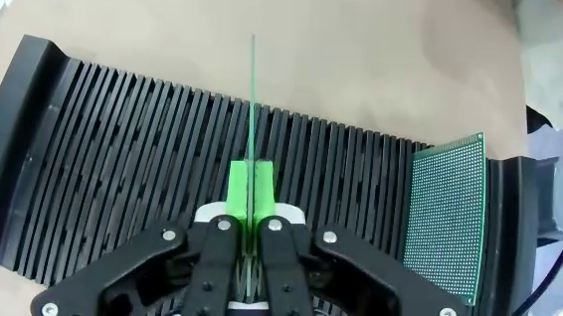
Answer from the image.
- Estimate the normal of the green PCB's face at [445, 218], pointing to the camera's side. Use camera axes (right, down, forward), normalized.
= x=-0.89, y=-0.27, z=-0.37
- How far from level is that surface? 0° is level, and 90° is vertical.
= 77 degrees.
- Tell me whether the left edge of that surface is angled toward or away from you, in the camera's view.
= Away from me.
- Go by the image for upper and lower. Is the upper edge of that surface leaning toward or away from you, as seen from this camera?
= Away from me.
